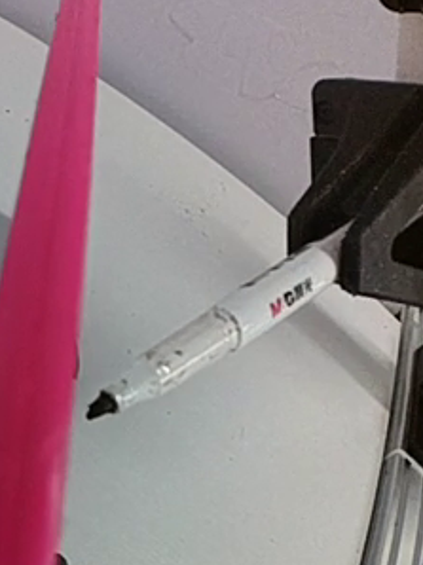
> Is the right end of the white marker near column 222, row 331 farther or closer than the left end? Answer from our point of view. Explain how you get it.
Ends: right column 354, row 240; left column 88, row 418
Axis, left to right (right, down, forward): [0.67, -0.41, 0.62]
Result: Farther
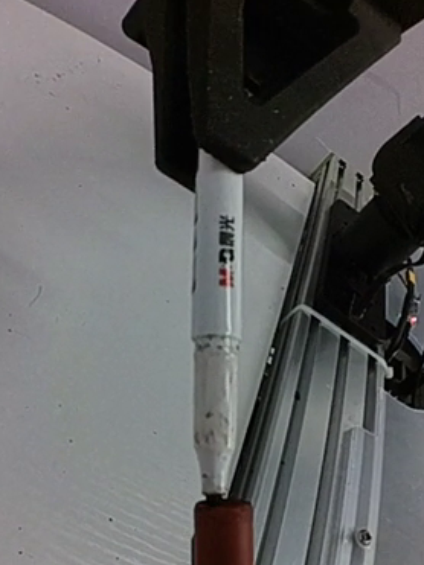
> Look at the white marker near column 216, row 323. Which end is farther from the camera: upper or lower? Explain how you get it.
Ends: upper column 219, row 151; lower column 214, row 495
Axis, lower to upper (right, down, forward): [0.02, -0.95, 0.31]
Result: The upper end
